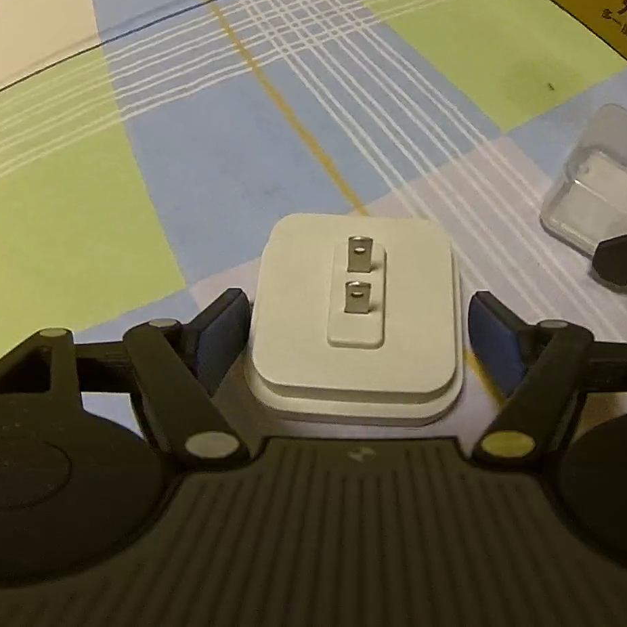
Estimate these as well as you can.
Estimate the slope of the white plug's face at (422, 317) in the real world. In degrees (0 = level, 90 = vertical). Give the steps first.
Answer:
Normal (right, down, forward): x=-0.07, y=-0.39, z=-0.92
Up: x=-0.06, y=-0.37, z=-0.93
Result: 2°
